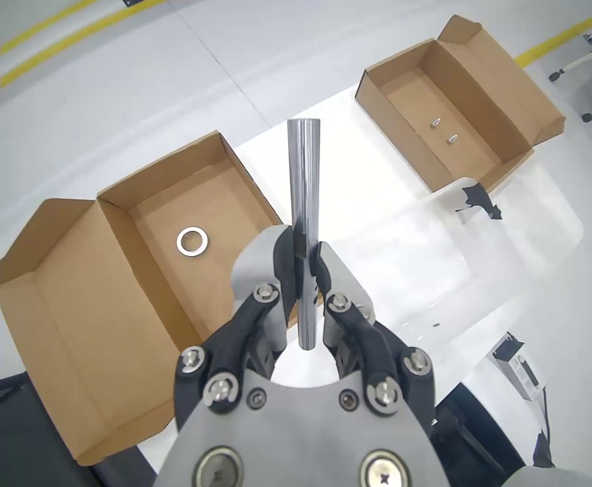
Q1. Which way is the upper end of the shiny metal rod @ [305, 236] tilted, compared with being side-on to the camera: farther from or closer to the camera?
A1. Closer.

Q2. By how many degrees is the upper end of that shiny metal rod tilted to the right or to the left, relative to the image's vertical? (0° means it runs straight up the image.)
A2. Left by 1 degree.

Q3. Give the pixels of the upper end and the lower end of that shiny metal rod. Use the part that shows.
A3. [303, 118] and [307, 350]

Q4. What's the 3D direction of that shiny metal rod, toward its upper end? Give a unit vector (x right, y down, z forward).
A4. [-0.03, -0.92, -0.39]

